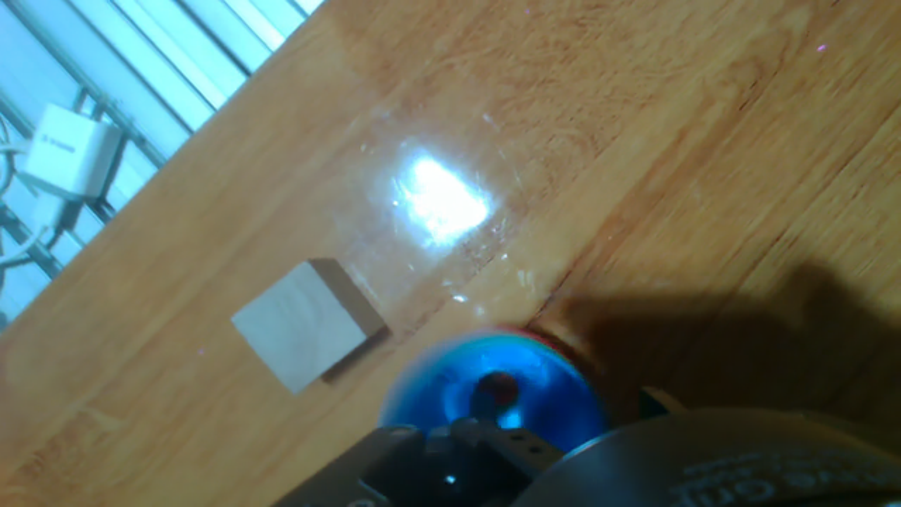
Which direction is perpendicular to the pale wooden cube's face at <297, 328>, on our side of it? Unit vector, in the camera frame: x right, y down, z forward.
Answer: [-0.05, 0.02, -1.00]
